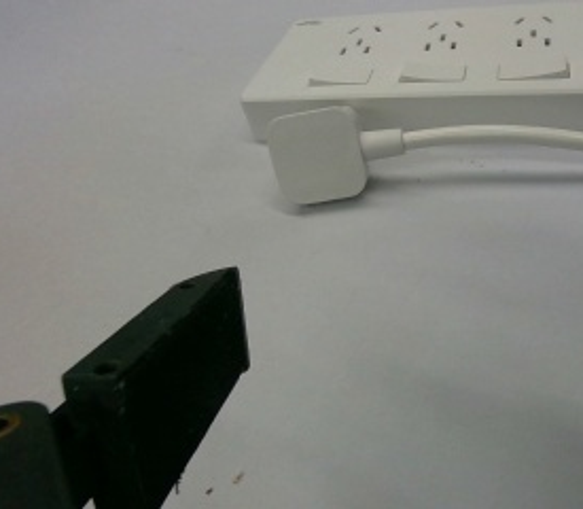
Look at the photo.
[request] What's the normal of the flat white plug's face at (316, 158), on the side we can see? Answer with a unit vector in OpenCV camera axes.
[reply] [-0.23, 0.41, -0.88]
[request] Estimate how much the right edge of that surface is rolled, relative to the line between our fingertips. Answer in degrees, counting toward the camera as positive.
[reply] 1
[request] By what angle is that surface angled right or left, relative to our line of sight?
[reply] 11 degrees left.
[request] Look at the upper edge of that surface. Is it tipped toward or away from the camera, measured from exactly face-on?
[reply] Toward the camera.
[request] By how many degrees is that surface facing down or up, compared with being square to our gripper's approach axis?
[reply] 6 degrees down.
